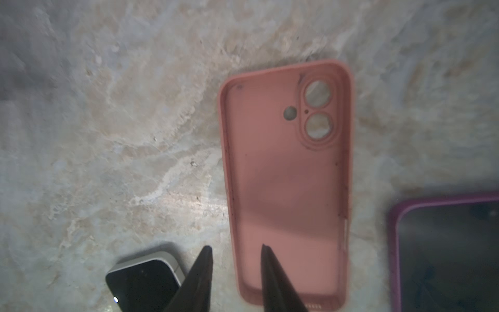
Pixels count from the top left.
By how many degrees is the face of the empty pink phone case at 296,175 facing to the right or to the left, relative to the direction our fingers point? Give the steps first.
Normal (right, down, forward): x=-0.12, y=0.19, z=-0.97
Fingers: x=-0.08, y=-0.45, z=0.89
Result: 12° to the left
